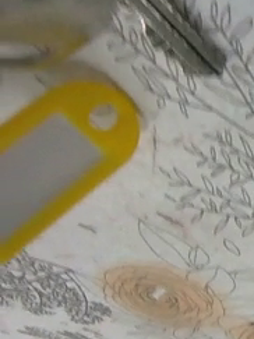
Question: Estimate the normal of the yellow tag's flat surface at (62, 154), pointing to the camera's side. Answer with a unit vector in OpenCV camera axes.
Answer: (0.33, 0.30, -0.89)

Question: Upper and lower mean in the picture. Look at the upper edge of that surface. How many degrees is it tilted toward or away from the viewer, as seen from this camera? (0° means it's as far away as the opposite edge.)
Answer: 17 degrees toward.

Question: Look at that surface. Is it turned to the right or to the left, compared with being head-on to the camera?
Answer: Right.

